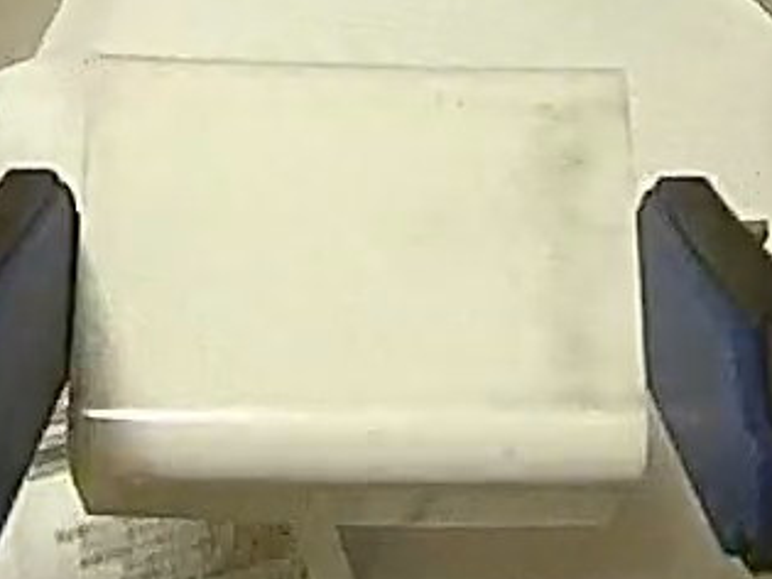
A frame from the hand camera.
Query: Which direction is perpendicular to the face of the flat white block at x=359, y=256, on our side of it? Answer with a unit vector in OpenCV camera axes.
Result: [0.06, -0.38, -0.92]
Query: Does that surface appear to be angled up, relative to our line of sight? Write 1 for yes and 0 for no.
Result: 1
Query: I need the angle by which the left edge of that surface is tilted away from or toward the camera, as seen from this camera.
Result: Toward by 3 degrees
